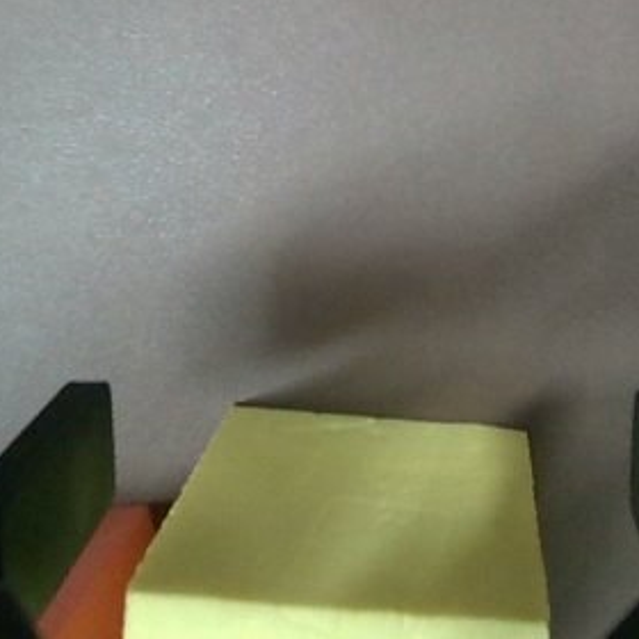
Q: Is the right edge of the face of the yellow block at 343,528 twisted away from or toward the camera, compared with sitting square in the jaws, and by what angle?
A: away by 5 degrees
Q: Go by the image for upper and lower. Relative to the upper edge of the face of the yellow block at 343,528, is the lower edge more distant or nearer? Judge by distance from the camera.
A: nearer
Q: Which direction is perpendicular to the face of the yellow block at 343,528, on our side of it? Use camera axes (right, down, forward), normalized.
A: x=0.03, y=-0.93, z=-0.38
